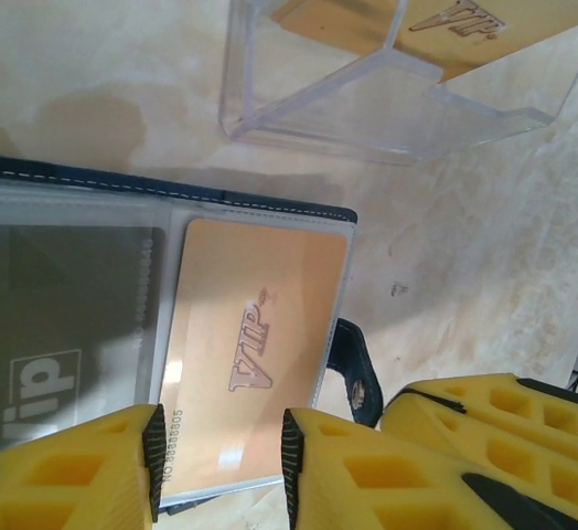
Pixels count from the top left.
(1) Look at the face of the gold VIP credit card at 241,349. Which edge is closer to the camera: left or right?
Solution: The left edge
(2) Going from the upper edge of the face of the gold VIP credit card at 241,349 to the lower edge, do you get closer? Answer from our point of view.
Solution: No
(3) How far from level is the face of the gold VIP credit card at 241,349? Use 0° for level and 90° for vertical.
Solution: 8 degrees
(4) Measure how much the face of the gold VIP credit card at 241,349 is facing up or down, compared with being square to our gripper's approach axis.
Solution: Up by 6 degrees
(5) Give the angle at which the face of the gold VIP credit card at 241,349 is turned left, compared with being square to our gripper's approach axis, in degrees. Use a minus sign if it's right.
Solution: -30
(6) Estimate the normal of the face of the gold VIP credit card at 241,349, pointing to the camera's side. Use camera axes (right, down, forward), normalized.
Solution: [0.61, 0.30, -0.74]
